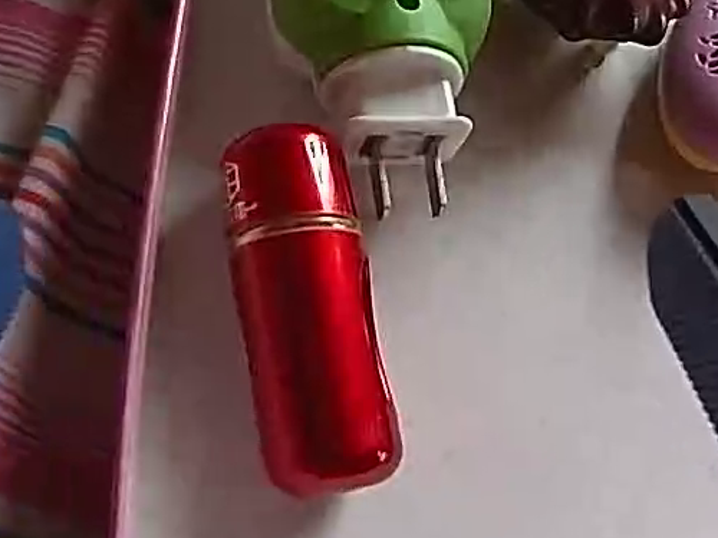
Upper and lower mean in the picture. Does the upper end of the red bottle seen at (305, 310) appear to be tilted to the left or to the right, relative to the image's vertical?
To the left
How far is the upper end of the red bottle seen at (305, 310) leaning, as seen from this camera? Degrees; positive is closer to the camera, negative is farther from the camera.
-13
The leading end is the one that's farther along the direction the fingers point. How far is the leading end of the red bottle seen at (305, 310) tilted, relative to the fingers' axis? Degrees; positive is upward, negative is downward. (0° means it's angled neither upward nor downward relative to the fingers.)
39
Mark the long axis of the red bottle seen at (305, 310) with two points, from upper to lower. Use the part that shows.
(274, 124) and (339, 494)
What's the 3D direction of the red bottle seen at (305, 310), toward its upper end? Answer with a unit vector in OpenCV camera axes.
x=-0.18, y=-0.95, z=0.25
